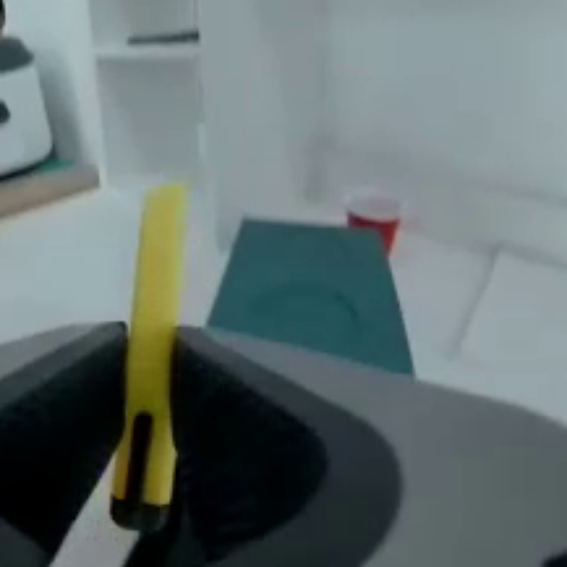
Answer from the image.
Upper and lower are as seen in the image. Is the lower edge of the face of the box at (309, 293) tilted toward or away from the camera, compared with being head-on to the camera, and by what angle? toward the camera by 48 degrees
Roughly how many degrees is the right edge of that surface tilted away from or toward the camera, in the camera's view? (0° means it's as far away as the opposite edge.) 0 degrees
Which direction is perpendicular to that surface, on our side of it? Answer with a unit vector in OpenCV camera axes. x=-0.04, y=-0.76, z=-0.65
